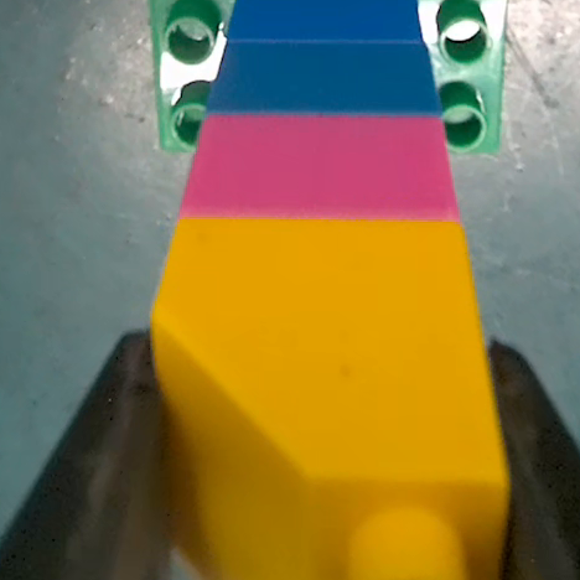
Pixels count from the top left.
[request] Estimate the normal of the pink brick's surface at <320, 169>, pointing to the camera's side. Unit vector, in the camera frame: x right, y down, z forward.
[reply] (-0.05, -0.69, -0.72)
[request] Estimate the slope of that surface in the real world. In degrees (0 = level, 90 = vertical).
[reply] 86°.
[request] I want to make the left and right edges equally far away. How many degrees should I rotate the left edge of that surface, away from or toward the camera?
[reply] Turn it 3° toward the camera.
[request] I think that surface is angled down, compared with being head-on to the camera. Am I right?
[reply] No.
